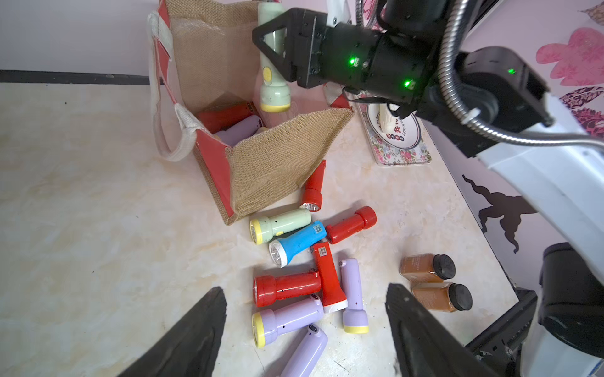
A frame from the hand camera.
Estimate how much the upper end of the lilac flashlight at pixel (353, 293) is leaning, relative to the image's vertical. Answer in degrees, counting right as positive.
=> -5
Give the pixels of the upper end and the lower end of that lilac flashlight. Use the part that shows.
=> (349, 258) and (356, 333)
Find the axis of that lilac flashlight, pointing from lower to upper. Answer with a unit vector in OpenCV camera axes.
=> (0.01, -0.88, 0.47)
